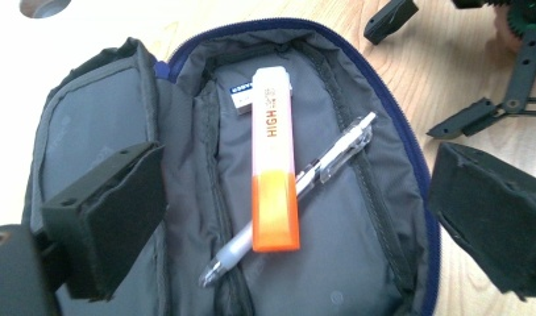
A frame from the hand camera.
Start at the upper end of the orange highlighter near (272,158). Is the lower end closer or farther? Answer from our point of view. closer
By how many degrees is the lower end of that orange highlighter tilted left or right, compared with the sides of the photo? 1 degree right
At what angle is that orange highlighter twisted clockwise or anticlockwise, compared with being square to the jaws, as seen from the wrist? 2 degrees anticlockwise
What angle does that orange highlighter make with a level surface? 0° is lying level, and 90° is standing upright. 1 degree
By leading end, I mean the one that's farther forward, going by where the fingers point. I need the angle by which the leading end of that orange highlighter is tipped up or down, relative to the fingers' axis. 49 degrees up
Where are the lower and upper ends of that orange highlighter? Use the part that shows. (275,251) and (270,66)
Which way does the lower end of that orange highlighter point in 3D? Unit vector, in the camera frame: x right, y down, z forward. x=0.02, y=0.92, z=-0.40
